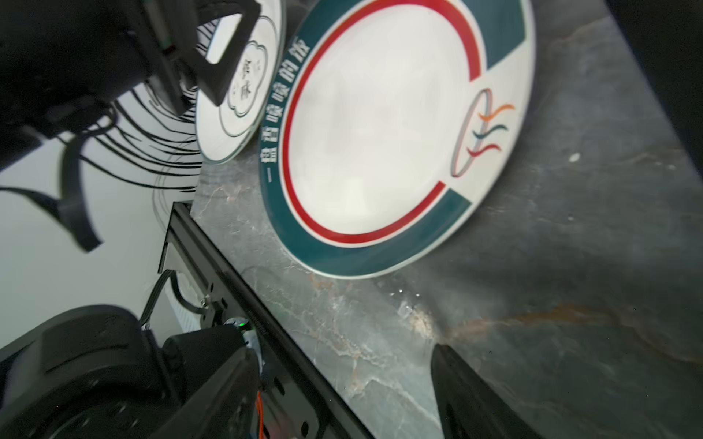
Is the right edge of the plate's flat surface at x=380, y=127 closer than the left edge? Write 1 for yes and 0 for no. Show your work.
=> Normal (right, down, forward): [-0.60, -0.09, -0.79]
Result: 1
